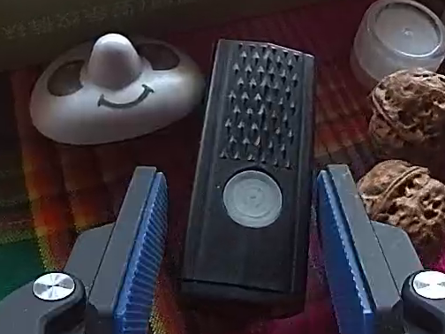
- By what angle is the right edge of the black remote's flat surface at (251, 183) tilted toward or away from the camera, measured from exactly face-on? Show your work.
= Normal (right, down, forward): (0.06, -0.39, -0.92)
Result: Away by 7°.
